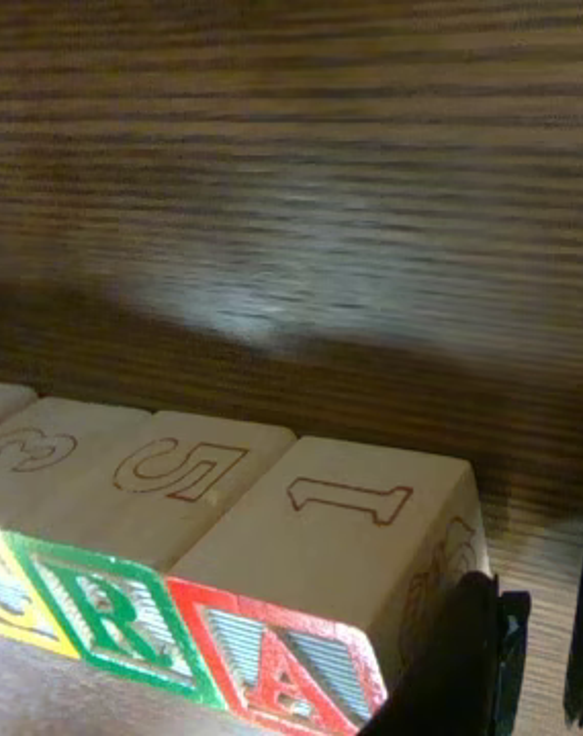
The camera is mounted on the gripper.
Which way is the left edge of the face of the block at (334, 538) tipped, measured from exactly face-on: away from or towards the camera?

away

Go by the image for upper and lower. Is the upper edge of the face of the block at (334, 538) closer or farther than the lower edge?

farther

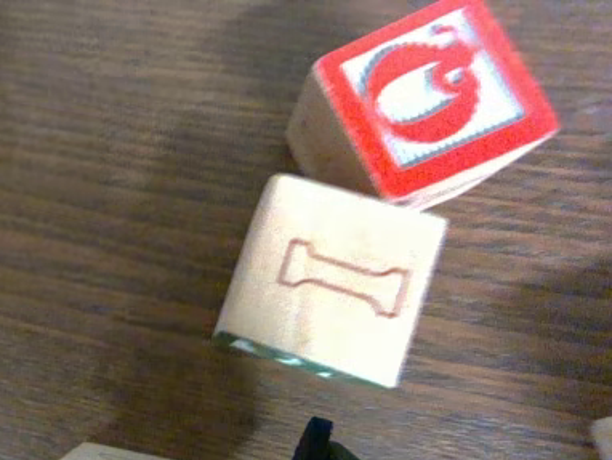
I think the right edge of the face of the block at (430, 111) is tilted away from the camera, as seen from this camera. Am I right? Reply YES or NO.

YES

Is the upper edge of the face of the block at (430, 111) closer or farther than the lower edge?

farther

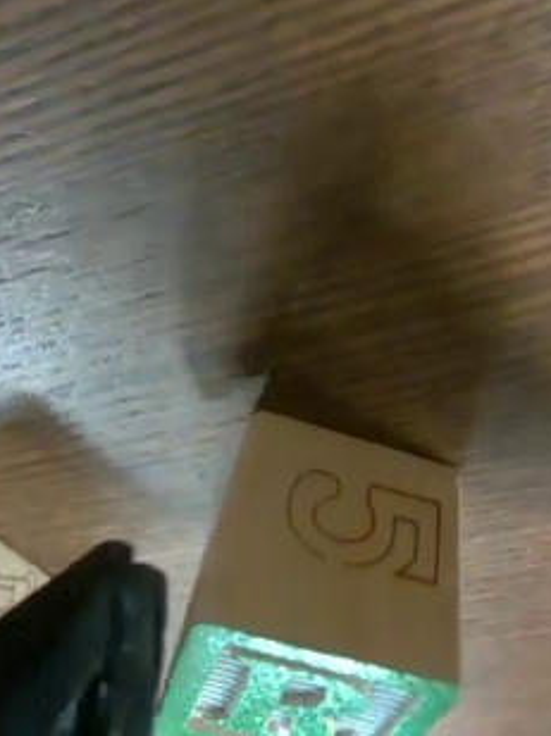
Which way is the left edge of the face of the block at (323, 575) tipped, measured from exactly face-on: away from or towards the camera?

towards

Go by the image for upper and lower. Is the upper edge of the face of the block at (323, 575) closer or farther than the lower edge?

farther

